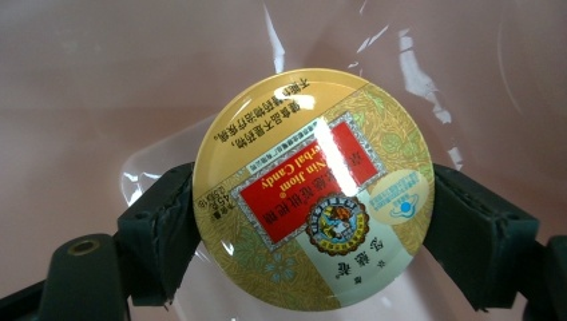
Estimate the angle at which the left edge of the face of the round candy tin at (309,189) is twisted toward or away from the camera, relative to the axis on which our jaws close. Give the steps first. Normal (right, down, forward): (0.03, -0.02, -1.00)
Line between the fingertips: (1.00, 0.01, 0.01)
Result: 2° toward.
